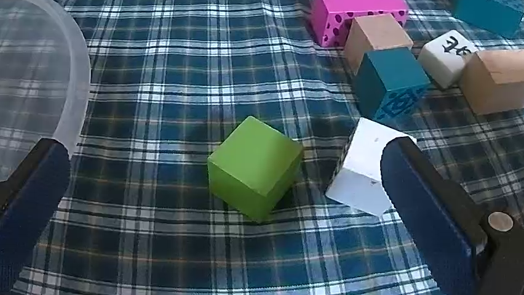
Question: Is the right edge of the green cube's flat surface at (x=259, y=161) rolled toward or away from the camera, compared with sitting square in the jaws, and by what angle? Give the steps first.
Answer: Normal (right, down, forward): x=0.08, y=-0.53, z=-0.85
Line between the fingertips: x=0.99, y=-0.01, z=0.10
Result: 0°.

